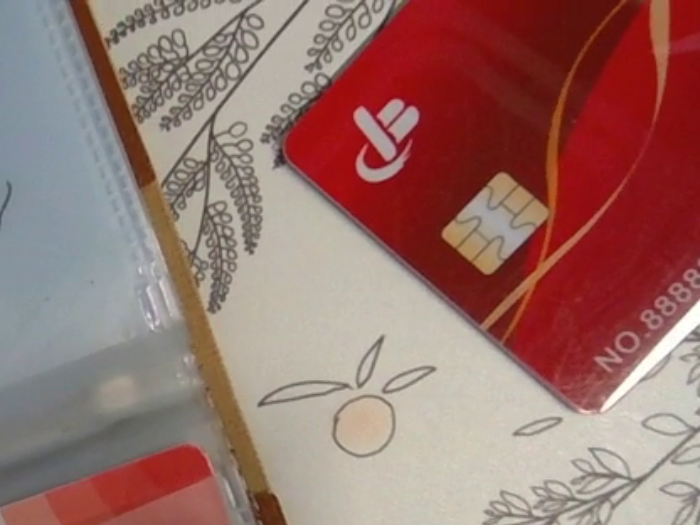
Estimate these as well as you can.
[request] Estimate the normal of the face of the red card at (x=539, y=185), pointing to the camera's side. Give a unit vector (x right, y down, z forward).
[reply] (0.31, -0.13, -0.94)
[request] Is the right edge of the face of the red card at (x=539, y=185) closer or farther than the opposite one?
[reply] farther
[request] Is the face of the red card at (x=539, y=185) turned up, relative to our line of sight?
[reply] yes
